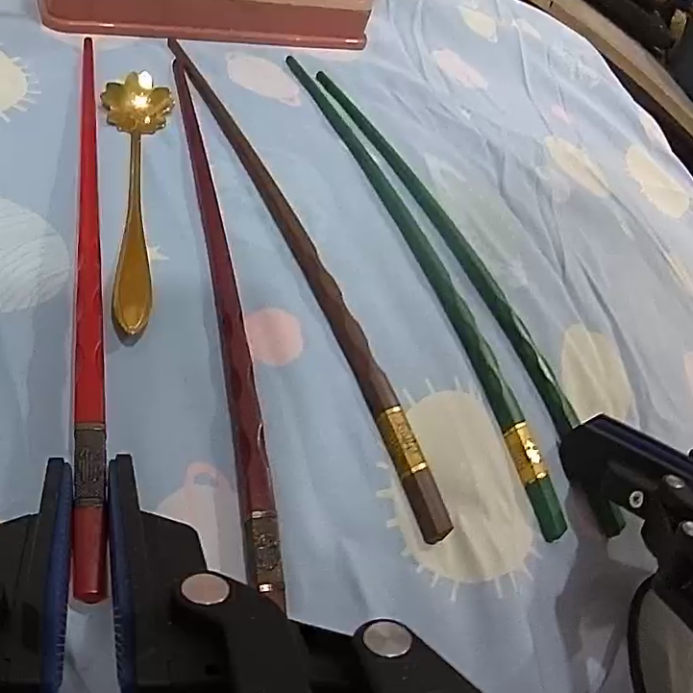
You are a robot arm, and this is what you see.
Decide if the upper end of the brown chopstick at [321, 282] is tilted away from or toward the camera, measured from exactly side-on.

away from the camera

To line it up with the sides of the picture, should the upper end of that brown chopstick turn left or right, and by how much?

turn it 28° right

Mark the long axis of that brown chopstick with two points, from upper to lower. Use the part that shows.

[169, 39] and [441, 540]

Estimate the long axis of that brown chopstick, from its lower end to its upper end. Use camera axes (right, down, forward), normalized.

[-0.43, -0.83, 0.37]

